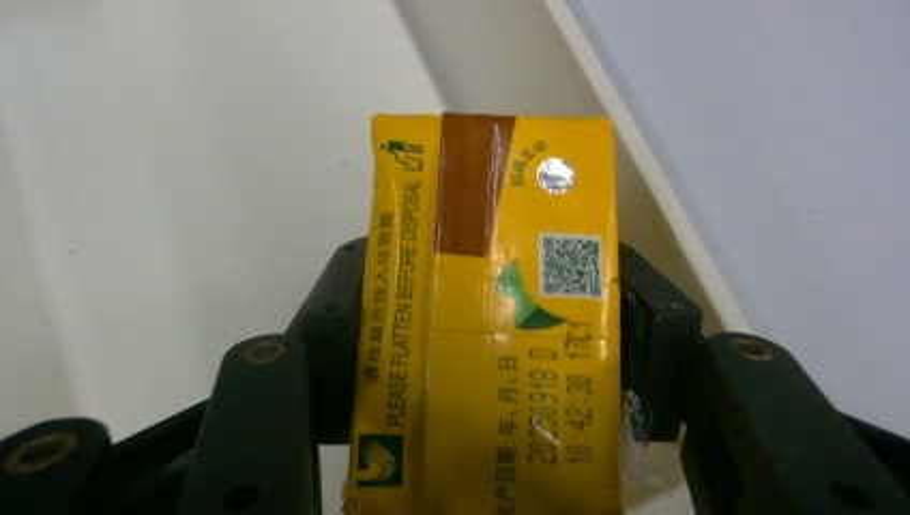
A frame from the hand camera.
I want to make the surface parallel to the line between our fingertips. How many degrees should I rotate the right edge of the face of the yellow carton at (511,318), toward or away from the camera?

Turn it 2 degrees away from the camera

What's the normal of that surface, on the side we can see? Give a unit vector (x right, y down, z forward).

x=-0.03, y=-0.20, z=-0.98

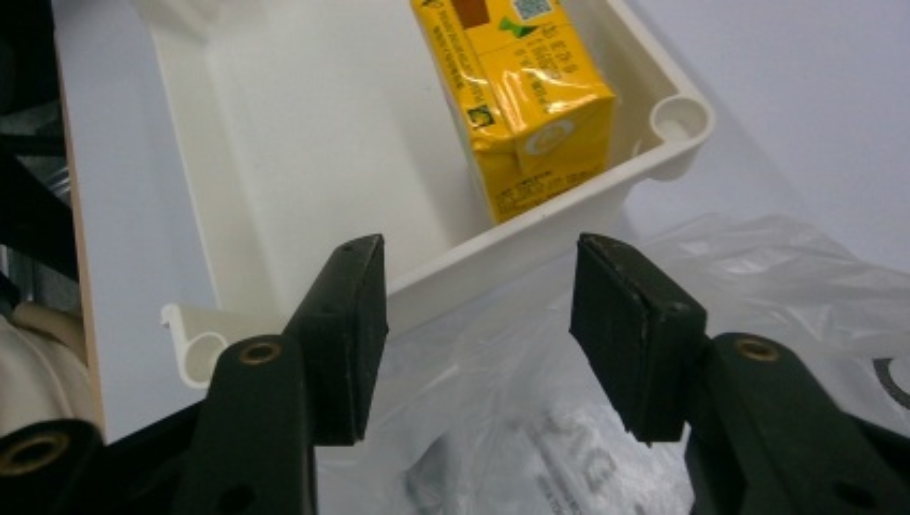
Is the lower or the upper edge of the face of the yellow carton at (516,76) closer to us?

The lower edge

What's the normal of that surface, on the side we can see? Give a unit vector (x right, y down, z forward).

x=-0.21, y=-0.27, z=-0.94

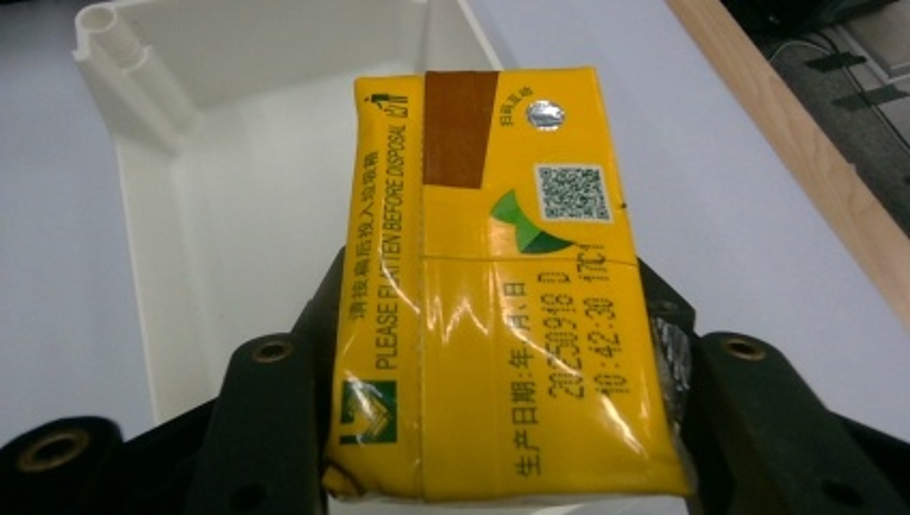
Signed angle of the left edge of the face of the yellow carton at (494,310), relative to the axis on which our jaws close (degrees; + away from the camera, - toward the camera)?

2

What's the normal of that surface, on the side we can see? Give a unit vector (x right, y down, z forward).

x=-0.02, y=-0.39, z=-0.92

